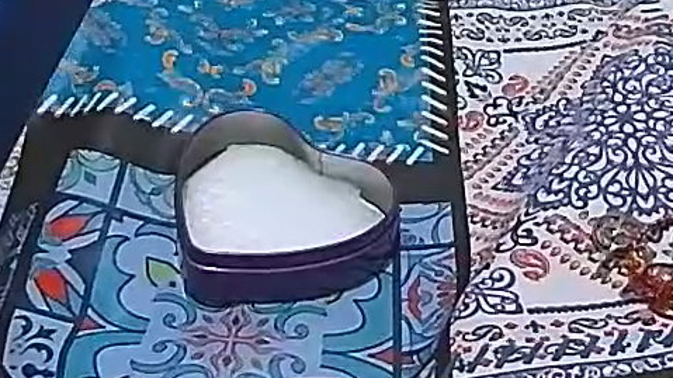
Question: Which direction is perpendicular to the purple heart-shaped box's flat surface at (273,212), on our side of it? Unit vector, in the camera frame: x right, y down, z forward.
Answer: x=0.09, y=-0.69, z=-0.72

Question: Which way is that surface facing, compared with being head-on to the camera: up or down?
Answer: up

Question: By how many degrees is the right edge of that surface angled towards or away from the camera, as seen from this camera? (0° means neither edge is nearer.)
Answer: away by 4 degrees

